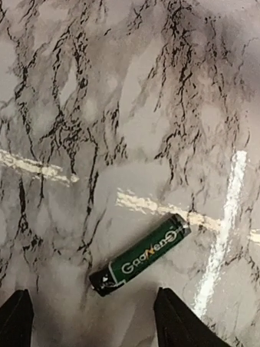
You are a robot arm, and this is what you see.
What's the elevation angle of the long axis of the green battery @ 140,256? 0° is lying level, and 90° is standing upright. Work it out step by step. Ends: left 94,288; right 185,221
Axis, right to left (right, down, forward): [-0.79, 0.57, -0.22]
Up: [0.13, -0.10, -0.99]
Result: 3°
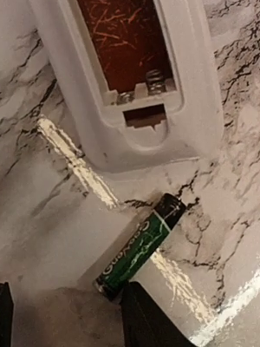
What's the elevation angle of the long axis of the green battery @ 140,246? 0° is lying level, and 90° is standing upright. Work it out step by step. Ends: lower 101,293; upper 177,198
Axis, upper to lower (right, down, forward): [-0.60, 0.78, -0.17]
Up: [0.06, -0.19, -0.98]
Result: 1°
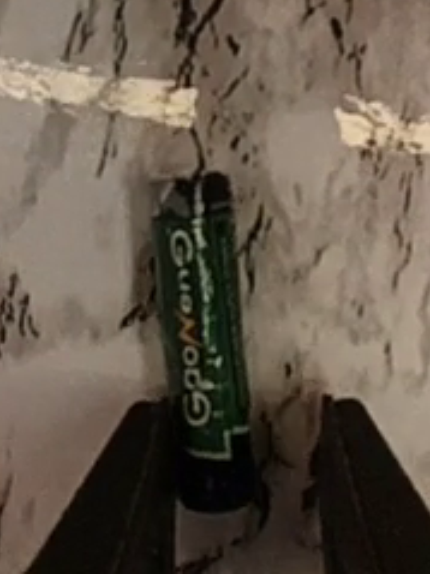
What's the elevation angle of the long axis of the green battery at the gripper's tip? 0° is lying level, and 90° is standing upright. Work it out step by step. Ends: upper 188,172; lower 223,516
Axis, lower to upper (right, down, forward): [-0.09, -0.98, -0.16]
Up: [-0.07, 0.20, -0.98]
Result: 2°
